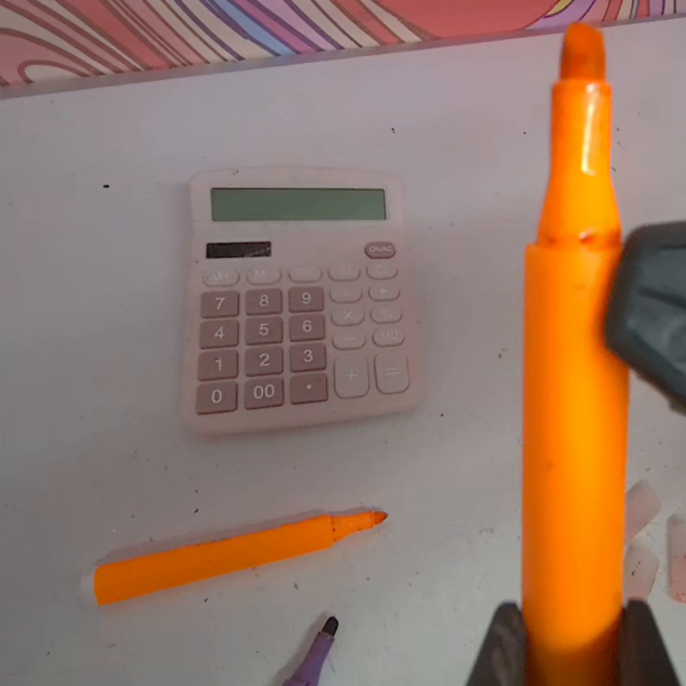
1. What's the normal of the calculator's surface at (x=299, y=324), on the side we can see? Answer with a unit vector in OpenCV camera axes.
x=-0.03, y=-0.42, z=-0.91
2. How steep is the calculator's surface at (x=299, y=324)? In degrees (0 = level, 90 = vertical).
8°
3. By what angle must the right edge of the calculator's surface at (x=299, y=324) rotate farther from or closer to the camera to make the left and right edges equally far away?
turn it farther from the camera by 5°
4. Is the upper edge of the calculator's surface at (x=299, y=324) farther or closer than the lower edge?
farther
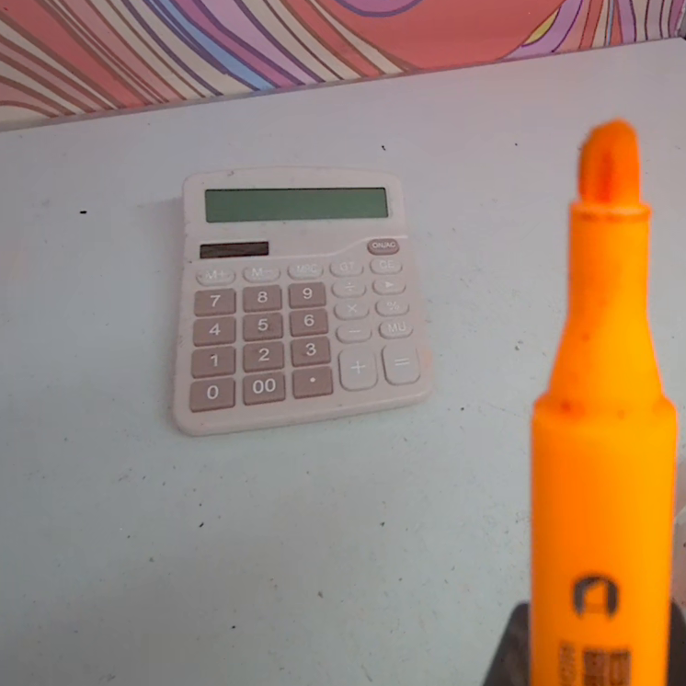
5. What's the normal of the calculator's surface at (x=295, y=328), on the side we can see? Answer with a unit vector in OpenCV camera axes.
x=-0.03, y=-0.55, z=-0.83
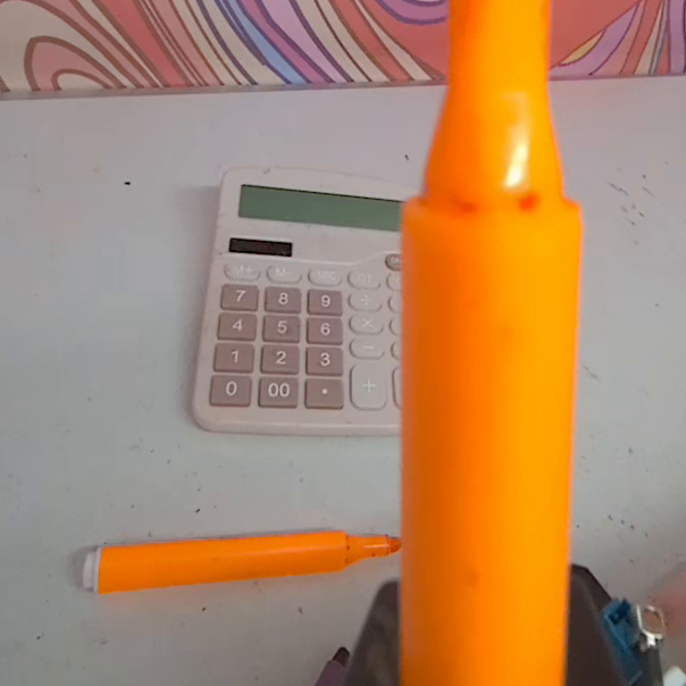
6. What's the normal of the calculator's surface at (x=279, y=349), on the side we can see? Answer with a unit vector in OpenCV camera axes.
x=0.14, y=-0.56, z=-0.82
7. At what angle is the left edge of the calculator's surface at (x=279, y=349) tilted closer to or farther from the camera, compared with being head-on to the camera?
closer by 6°
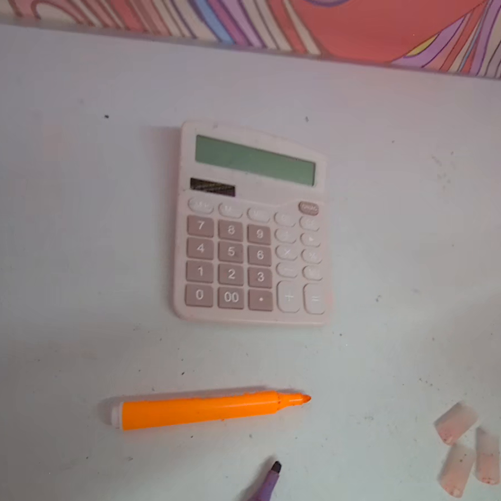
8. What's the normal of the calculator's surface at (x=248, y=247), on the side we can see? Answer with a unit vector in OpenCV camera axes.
x=0.21, y=-0.46, z=-0.87
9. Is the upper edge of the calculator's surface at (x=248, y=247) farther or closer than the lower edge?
farther
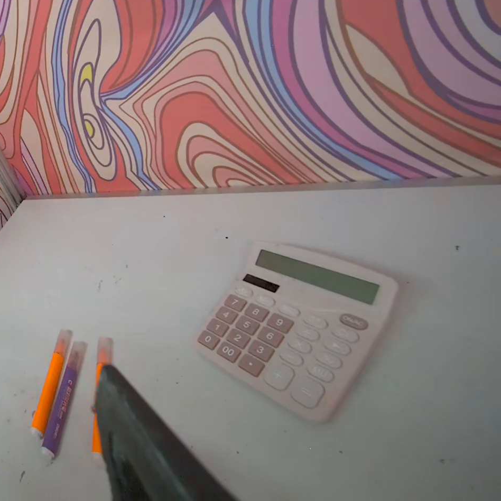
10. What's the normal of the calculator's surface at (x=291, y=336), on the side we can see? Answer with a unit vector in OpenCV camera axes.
x=-0.22, y=-0.61, z=-0.76
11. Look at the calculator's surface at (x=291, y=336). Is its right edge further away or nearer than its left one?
nearer
